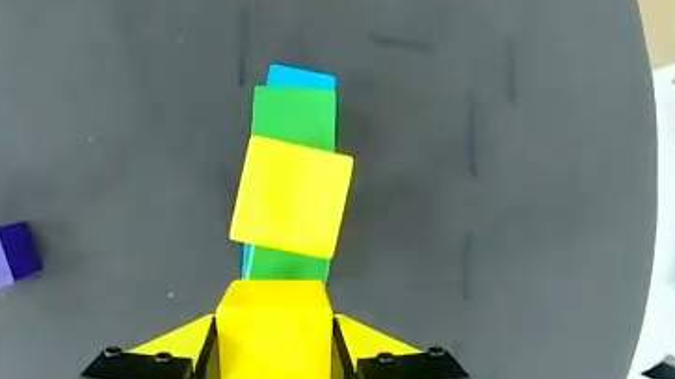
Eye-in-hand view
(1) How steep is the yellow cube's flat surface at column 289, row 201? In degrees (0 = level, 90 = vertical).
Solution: 1°
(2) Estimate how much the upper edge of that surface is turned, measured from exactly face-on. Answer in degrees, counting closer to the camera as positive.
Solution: 4
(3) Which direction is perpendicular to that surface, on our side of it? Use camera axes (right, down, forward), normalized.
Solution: [0.19, 0.03, -0.98]
